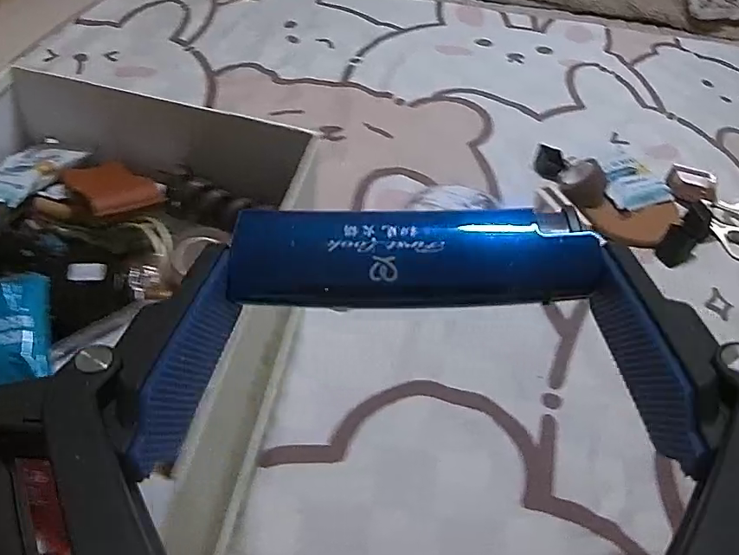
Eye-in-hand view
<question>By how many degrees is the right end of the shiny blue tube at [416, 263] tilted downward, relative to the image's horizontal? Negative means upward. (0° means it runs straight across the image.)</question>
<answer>0</answer>
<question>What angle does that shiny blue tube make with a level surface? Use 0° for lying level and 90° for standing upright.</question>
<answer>4°.</answer>
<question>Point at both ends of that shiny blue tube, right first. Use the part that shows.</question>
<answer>[604, 256] and [227, 256]</answer>
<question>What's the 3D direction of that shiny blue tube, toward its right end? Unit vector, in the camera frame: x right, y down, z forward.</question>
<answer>(1.00, 0.02, -0.04)</answer>
